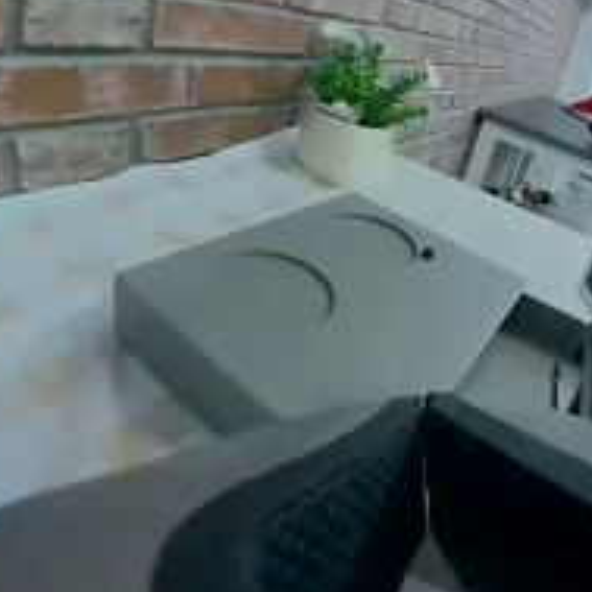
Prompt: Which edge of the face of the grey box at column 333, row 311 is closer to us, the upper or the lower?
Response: the lower edge

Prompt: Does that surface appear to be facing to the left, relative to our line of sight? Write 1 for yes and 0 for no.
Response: 0

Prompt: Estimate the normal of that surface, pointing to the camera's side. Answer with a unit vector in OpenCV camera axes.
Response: (0.16, -0.77, -0.61)

